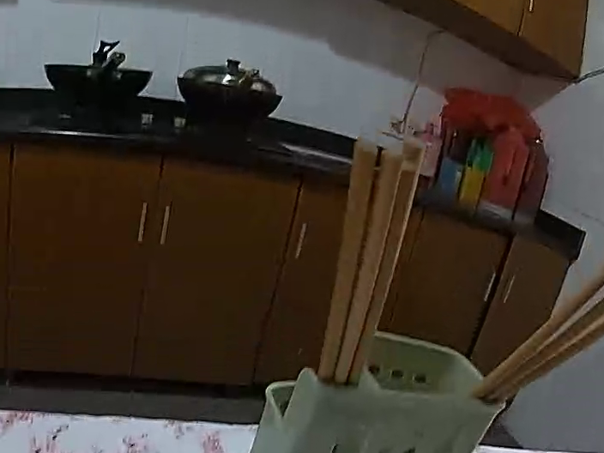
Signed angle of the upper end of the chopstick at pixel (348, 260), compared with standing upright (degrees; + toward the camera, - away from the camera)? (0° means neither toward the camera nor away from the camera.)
28
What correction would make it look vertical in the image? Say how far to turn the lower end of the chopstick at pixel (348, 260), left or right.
Turn it right by 10 degrees
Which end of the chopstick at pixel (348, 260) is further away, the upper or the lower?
The lower end
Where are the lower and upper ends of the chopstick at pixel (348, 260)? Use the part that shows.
(323, 380) and (366, 141)
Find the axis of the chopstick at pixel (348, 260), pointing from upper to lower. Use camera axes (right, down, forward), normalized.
[-0.08, 0.79, 0.61]
